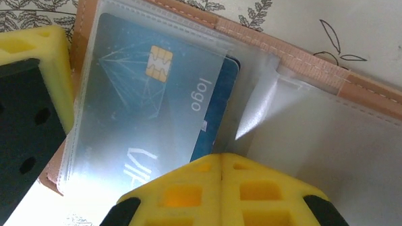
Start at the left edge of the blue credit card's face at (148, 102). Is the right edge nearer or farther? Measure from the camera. Nearer
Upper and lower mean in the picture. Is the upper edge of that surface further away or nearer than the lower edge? Nearer
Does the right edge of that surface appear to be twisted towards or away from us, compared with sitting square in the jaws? Towards
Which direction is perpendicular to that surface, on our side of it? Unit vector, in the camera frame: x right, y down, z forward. x=-0.37, y=0.31, z=-0.88
